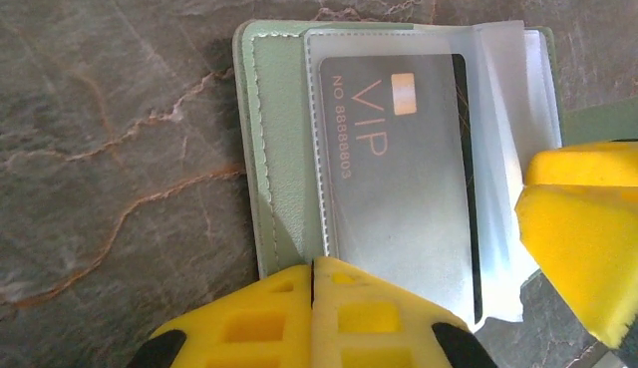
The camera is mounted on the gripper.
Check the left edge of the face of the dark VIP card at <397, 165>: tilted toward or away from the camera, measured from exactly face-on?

toward

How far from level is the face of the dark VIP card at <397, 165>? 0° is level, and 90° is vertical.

6°

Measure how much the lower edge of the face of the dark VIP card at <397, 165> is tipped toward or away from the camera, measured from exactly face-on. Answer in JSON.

{"direction": "away", "degrees": 5}

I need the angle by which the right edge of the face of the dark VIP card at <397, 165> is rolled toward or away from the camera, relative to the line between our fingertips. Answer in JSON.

{"direction": "away", "degrees": 33}

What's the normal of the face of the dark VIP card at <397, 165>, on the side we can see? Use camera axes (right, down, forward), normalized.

[0.53, 0.11, -0.84]

